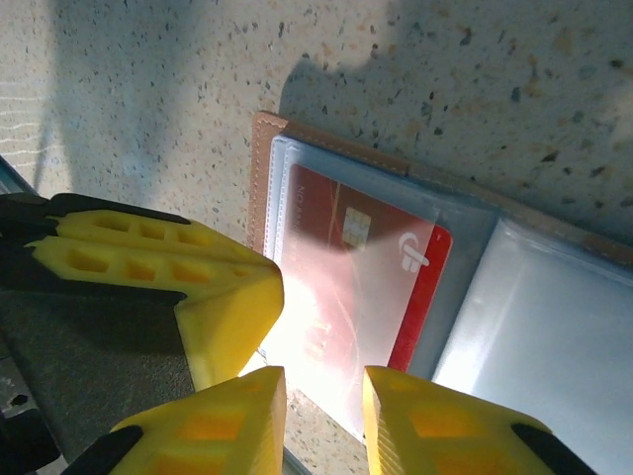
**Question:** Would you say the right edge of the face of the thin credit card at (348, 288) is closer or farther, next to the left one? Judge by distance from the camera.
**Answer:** closer

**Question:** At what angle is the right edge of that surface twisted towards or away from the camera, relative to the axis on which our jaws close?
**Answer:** 42 degrees towards

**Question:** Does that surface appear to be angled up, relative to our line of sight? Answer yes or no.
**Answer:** no

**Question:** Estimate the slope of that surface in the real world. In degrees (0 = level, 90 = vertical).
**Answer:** 2 degrees

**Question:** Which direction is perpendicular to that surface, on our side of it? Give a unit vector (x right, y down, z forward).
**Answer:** [-0.68, 0.27, -0.68]

